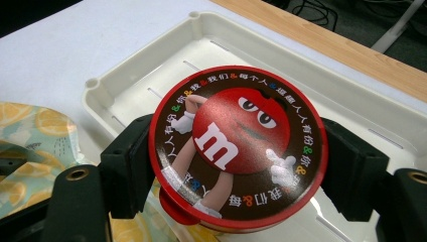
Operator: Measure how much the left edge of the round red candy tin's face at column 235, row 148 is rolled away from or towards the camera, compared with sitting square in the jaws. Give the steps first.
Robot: Normal (right, down, forward): [0.01, -0.49, -0.87]
Line between the fingertips: [1.00, 0.01, 0.01]
Result: 0°
